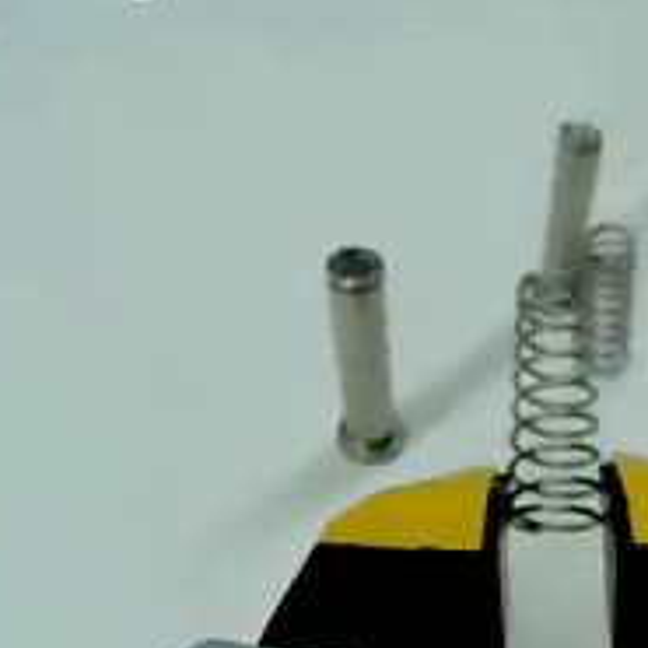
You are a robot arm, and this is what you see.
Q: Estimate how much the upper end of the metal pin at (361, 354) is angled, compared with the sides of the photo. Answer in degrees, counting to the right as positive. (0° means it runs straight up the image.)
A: -7
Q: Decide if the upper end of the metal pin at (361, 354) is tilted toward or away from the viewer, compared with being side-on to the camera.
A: Toward the viewer.
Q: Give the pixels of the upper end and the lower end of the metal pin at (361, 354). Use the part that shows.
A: (351, 247) and (375, 461)
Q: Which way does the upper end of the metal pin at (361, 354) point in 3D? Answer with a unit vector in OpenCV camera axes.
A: (-0.09, -0.71, -0.70)
